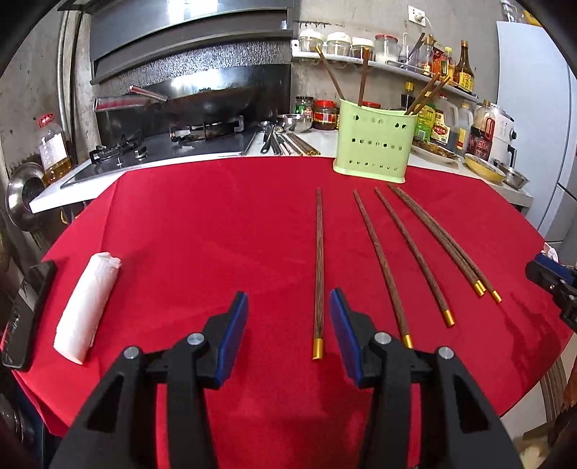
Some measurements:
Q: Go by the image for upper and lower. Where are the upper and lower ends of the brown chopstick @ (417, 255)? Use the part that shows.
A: (374, 187) and (452, 326)
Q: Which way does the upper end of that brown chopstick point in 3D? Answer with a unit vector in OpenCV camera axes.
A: (0.00, -0.61, 0.79)
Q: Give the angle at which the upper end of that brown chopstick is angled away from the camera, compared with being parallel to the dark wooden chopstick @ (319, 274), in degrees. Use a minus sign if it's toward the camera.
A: -4
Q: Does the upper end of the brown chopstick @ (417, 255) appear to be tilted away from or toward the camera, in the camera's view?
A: away
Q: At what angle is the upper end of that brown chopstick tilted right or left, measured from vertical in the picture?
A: left by 29°
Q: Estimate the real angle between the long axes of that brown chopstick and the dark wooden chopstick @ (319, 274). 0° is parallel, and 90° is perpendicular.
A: 6°
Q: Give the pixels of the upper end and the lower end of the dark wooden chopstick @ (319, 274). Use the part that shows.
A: (318, 188) and (317, 360)
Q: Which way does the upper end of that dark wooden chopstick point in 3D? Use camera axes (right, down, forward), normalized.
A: (0.10, -0.61, 0.79)
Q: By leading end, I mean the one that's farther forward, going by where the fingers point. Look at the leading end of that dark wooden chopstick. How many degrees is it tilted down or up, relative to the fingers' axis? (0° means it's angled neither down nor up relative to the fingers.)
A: up by 25°
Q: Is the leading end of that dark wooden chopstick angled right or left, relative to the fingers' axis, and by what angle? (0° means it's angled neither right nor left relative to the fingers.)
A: right by 7°
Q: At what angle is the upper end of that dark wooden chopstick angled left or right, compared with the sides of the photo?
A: 0°
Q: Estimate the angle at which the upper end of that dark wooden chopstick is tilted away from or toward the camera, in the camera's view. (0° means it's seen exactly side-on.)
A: away by 51°
